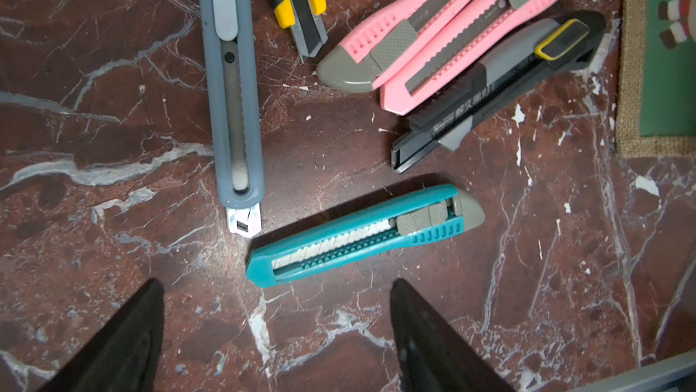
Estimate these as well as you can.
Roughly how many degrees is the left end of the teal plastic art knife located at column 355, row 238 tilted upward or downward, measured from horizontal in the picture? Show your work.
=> Ends: left column 246, row 274; right column 477, row 199
Result: down by 18°
